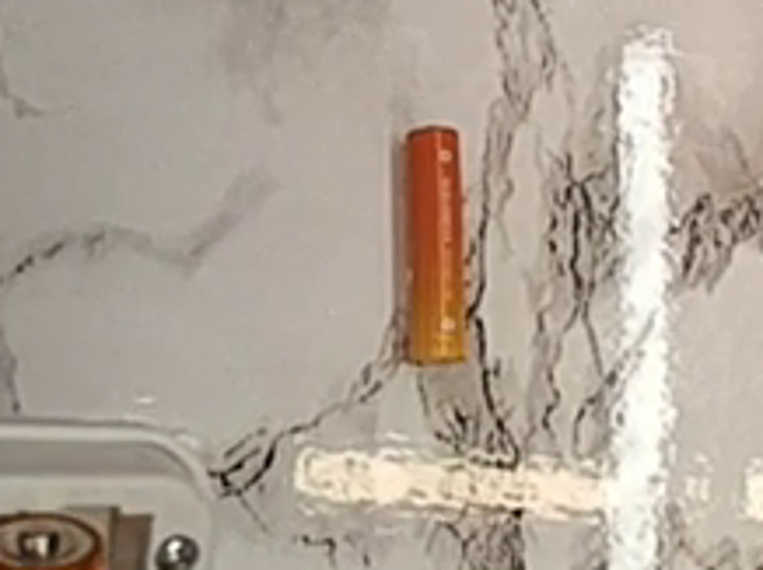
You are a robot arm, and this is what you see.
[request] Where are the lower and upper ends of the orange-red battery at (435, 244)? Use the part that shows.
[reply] (436, 362) and (432, 127)
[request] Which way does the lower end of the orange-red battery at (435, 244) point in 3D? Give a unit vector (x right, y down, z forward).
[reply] x=0.01, y=0.99, z=-0.14
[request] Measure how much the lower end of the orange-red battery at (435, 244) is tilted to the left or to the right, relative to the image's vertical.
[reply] 1 degree to the right
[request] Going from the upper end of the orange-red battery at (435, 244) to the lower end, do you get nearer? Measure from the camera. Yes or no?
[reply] yes
